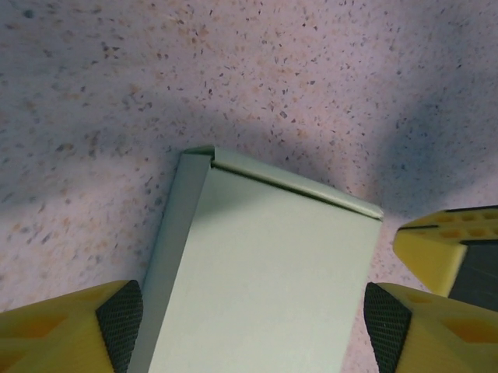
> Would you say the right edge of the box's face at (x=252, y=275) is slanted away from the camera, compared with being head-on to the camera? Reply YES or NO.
YES
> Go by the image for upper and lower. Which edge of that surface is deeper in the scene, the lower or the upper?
the lower edge
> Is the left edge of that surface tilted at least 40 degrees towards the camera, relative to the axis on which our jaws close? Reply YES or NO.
NO
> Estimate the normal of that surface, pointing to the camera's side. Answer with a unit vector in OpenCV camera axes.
x=0.42, y=0.12, z=-0.90
